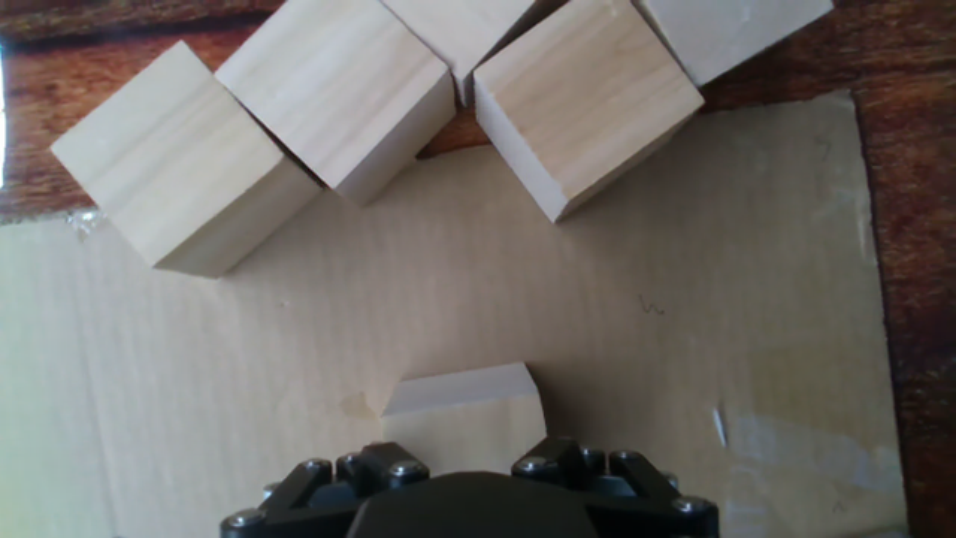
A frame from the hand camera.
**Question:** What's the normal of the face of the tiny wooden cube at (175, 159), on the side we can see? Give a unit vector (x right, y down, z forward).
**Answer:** x=0.00, y=-0.07, z=-1.00

